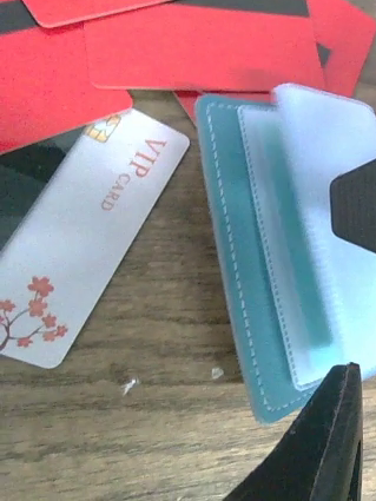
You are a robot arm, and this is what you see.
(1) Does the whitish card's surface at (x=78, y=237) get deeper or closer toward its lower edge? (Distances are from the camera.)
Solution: closer
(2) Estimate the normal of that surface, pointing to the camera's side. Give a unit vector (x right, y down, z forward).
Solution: (0.09, -0.19, -0.98)
